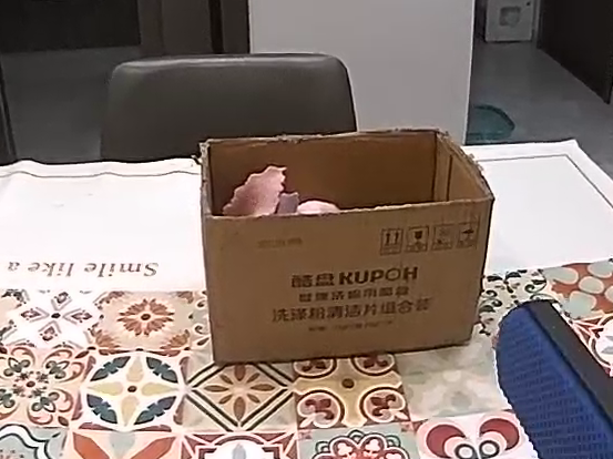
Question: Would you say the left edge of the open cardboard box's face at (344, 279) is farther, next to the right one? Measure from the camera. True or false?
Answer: False

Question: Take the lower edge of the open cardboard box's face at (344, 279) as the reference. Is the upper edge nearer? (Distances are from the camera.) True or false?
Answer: True

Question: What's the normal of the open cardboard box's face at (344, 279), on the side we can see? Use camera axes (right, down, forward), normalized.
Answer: [0.11, 0.53, -0.84]

